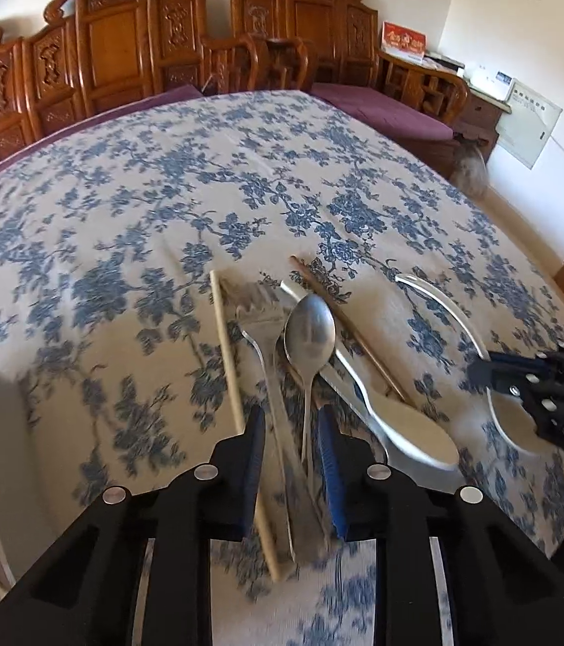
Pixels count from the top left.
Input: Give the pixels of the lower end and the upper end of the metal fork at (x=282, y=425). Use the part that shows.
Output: (x=313, y=562) and (x=254, y=284)
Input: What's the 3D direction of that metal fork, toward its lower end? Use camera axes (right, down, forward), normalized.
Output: [0.19, 0.84, -0.51]
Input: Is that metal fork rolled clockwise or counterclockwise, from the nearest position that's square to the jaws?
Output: Counterclockwise
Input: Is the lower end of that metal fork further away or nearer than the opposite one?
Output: Nearer
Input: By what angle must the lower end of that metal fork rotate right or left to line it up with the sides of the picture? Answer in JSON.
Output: {"turn": "left", "degrees": 12}
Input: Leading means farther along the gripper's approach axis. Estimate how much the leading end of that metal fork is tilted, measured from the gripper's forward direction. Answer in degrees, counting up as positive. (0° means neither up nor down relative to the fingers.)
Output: 47
